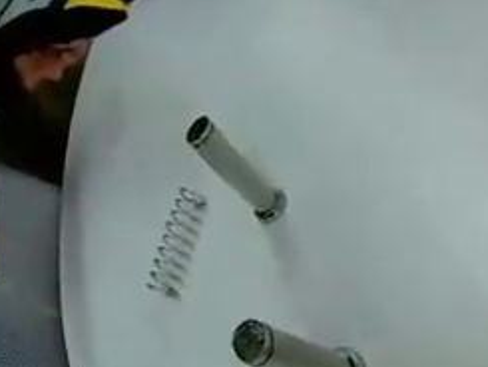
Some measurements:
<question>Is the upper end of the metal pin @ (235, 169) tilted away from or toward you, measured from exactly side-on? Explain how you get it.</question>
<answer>Ends: upper (193, 123); lower (279, 213)
Axis, lower to upper (right, down, forward): [-0.52, -0.47, -0.72]
Result: Toward</answer>
